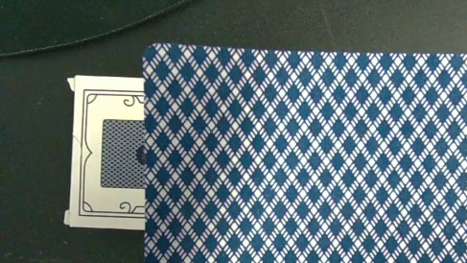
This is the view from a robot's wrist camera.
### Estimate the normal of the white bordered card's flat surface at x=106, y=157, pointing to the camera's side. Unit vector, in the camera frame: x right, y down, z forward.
(-0.21, -0.10, -0.97)

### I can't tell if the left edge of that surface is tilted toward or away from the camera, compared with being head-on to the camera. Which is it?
Away

